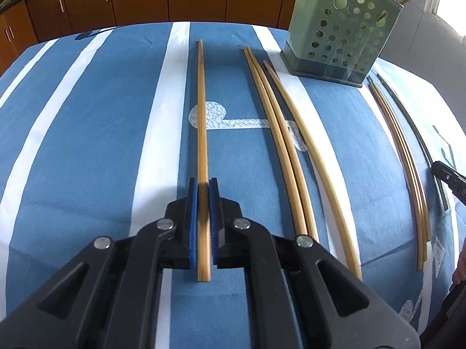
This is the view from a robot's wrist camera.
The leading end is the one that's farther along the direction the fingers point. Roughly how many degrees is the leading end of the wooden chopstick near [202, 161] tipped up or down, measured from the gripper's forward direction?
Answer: up by 36 deg
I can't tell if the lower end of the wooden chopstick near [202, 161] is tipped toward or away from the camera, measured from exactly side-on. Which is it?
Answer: toward
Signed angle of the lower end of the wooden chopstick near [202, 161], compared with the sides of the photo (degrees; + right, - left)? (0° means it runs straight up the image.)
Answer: 1
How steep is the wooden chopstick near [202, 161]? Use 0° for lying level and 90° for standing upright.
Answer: 1 deg
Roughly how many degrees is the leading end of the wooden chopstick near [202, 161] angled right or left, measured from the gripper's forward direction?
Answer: left by 1 deg
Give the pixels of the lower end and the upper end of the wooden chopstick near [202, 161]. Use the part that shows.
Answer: [204, 281] and [200, 39]
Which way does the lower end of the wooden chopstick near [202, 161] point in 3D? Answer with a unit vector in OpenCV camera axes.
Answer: (0.10, 0.88, -0.46)
